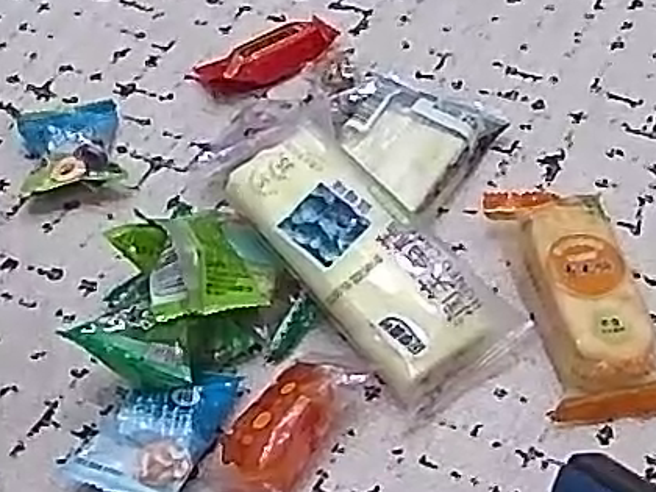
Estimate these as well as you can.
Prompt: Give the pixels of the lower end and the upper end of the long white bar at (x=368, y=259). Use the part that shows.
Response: (x=474, y=376) and (x=261, y=143)

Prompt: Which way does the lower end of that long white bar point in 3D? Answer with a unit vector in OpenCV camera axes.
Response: (0.61, 0.68, -0.41)

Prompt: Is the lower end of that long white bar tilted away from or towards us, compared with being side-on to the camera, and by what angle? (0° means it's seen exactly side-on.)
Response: Towards by 23 degrees

